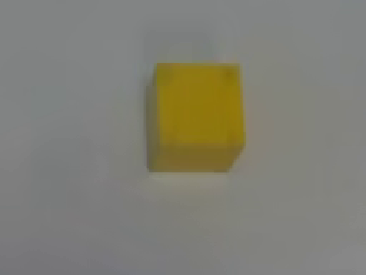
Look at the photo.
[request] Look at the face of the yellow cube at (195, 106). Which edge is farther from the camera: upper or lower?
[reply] upper
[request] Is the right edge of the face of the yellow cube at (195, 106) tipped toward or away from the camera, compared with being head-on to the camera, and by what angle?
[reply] 11° away
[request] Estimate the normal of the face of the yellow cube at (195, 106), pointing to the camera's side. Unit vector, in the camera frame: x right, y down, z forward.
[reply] (0.15, -0.39, -0.91)
